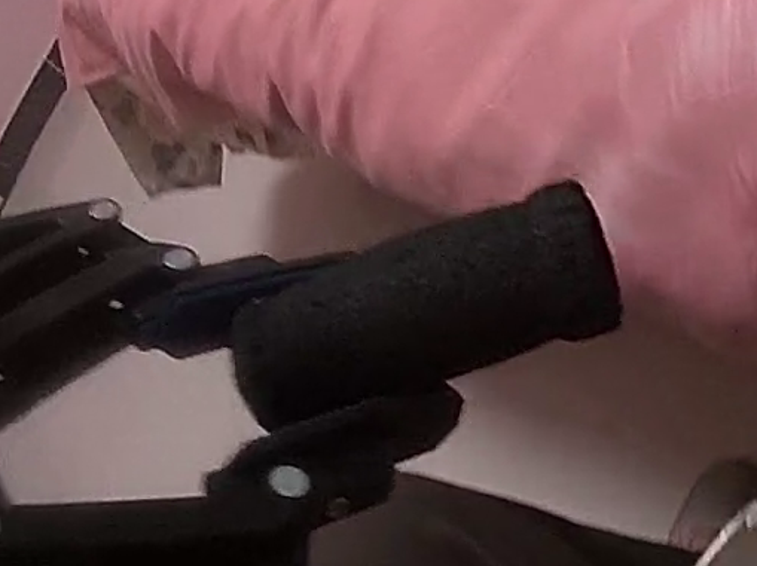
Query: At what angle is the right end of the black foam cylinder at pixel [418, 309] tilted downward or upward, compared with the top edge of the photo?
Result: 20 degrees up
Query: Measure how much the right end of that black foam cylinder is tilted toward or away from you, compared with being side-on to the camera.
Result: 16 degrees toward
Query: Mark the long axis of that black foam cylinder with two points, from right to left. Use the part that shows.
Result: [606, 243] and [236, 381]
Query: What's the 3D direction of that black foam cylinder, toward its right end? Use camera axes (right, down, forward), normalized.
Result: [0.90, -0.31, -0.30]
